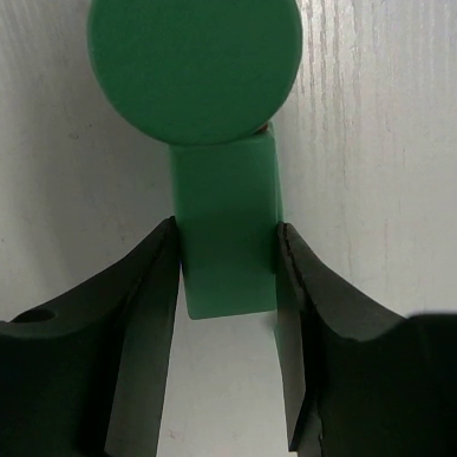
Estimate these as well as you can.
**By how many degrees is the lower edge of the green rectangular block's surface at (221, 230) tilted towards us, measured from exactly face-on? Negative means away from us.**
-27

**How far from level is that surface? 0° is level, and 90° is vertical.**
1°

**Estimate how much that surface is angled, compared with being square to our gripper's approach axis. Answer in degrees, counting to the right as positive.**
6

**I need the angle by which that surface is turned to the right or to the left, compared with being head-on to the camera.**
to the right by 2°

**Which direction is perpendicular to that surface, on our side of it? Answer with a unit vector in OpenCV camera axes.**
(0.05, 0.45, -0.89)

